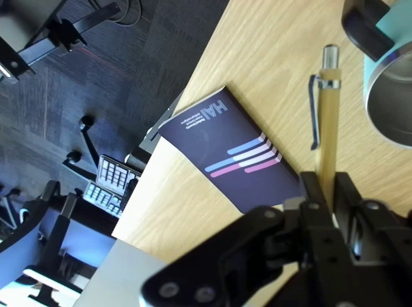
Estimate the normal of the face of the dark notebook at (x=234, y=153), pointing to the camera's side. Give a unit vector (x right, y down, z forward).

[-0.36, 0.68, -0.64]

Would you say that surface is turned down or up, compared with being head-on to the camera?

down

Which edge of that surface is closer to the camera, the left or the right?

the right edge

